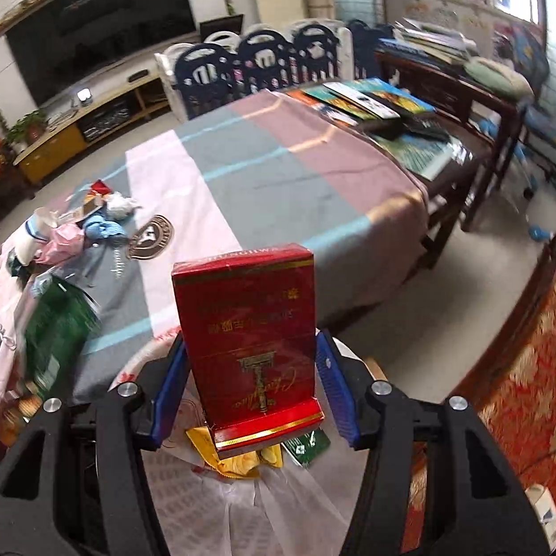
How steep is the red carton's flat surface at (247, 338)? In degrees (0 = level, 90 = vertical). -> 53 degrees.
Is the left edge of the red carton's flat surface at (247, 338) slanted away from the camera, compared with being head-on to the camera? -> No.
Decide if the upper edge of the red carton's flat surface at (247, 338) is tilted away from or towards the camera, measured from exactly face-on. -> Towards.
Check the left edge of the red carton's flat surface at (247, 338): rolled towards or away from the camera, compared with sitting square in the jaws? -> Towards.
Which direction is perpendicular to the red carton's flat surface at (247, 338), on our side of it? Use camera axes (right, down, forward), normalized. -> x=0.34, y=0.22, z=-0.91
